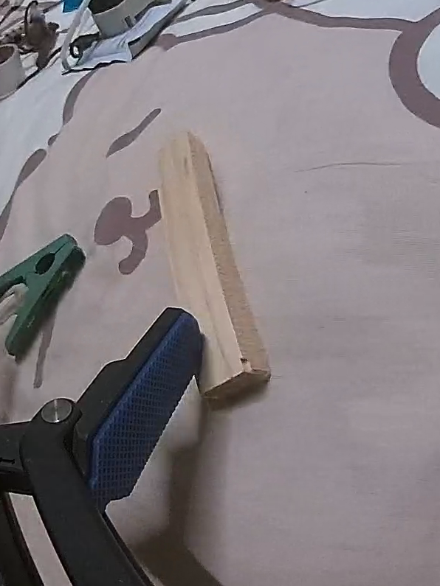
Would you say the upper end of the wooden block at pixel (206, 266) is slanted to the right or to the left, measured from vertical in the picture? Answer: left
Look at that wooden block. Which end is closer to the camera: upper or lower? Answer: lower
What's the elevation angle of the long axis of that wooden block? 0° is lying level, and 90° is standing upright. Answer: 1 deg
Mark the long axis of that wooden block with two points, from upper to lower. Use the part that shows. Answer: (174, 134) and (250, 395)
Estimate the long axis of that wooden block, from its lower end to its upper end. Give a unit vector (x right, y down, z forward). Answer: [-0.24, -0.78, 0.58]
